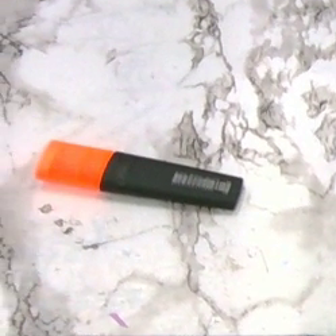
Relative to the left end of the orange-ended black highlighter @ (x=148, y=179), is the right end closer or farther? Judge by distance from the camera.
Closer

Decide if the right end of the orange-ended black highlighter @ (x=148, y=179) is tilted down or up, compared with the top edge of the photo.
Down

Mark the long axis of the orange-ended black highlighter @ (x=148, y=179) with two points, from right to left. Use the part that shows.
(x=239, y=196) and (x=39, y=160)

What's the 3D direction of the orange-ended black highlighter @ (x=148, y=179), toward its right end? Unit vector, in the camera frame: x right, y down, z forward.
x=0.95, y=0.22, z=-0.23

